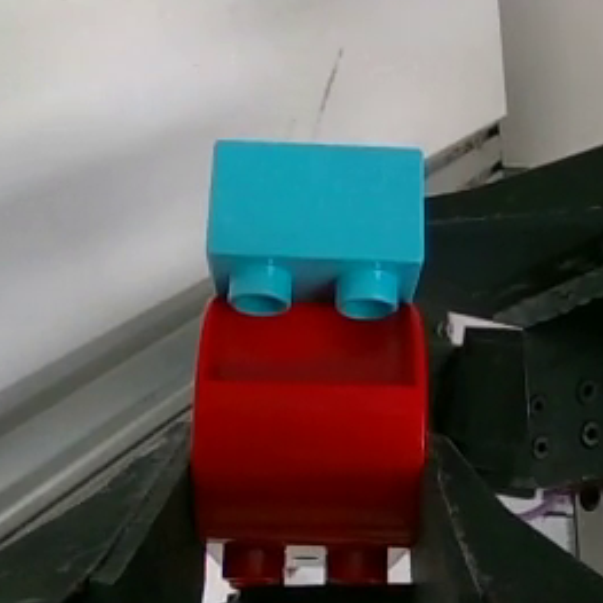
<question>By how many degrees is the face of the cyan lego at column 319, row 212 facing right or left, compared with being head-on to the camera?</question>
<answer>1° left</answer>
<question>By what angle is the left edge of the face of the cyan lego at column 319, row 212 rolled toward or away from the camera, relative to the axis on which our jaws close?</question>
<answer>1° toward</answer>
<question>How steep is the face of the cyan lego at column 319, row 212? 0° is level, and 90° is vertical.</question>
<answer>60°</answer>
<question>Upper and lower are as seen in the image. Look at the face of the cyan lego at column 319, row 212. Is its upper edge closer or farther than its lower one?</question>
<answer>farther</answer>
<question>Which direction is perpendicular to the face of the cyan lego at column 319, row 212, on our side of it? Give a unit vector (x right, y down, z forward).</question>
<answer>[-0.04, -0.35, -0.93]</answer>
